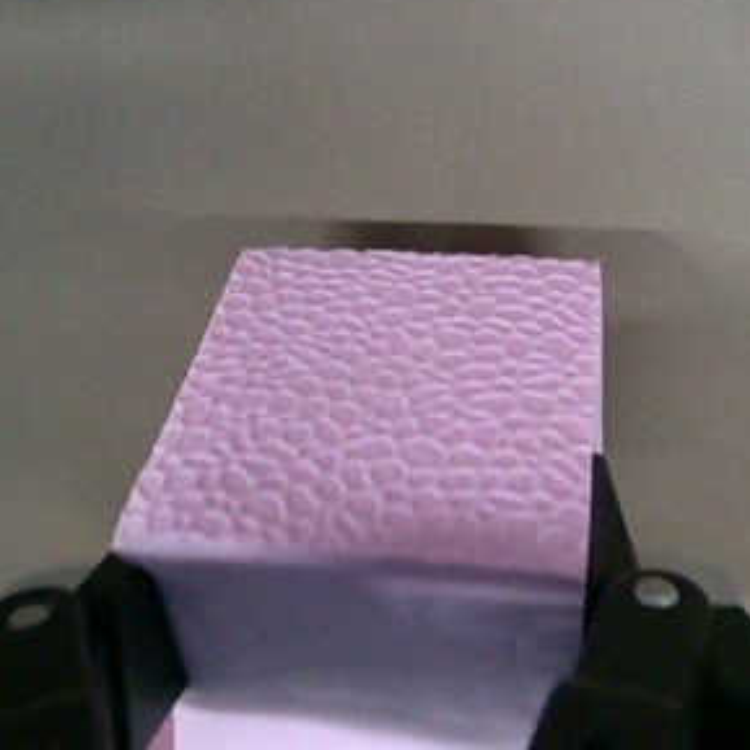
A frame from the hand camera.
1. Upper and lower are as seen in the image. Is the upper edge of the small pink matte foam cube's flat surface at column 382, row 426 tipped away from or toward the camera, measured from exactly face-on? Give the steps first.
Normal (right, down, forward): (-0.07, -0.69, -0.72)
Result: away from the camera
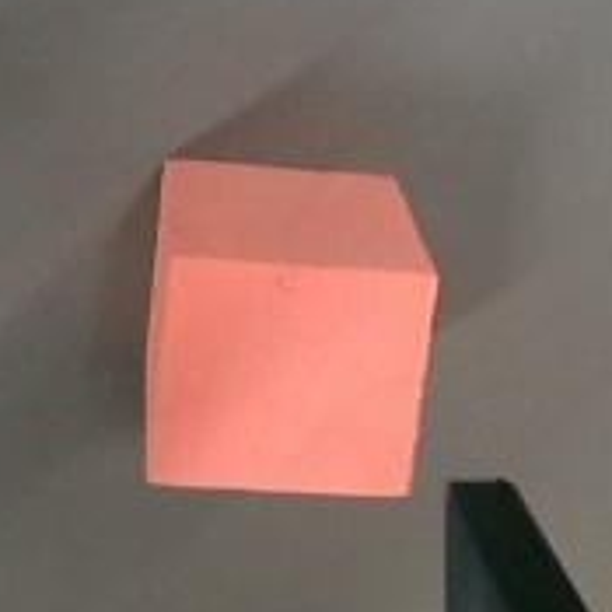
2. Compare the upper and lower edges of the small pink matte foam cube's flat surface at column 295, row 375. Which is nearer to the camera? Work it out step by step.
Normal (right, down, forward): (0.10, 0.47, -0.88)
Result: the upper edge
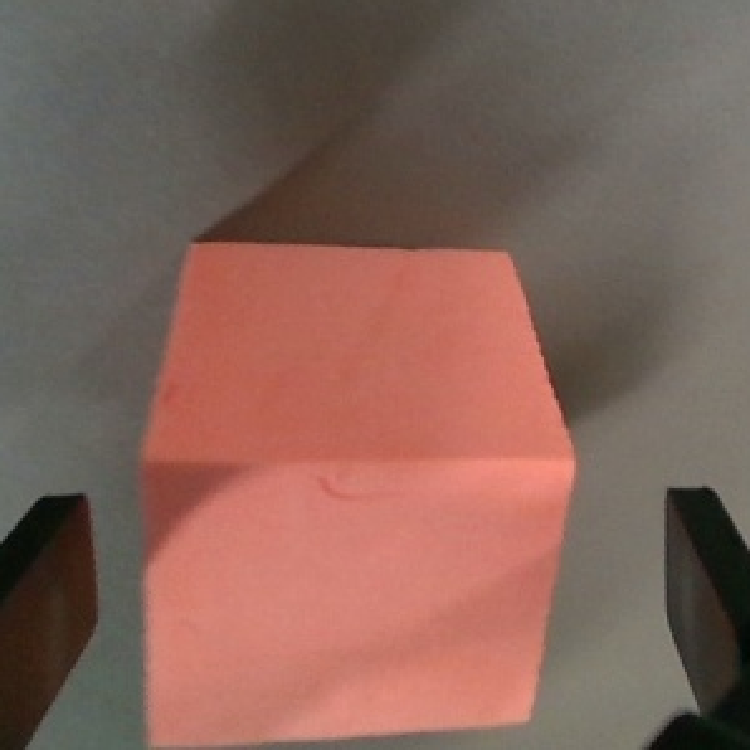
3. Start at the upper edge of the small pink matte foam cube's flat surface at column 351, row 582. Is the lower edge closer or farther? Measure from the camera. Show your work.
Normal (right, down, forward): (0.06, 0.60, -0.79)
Result: farther
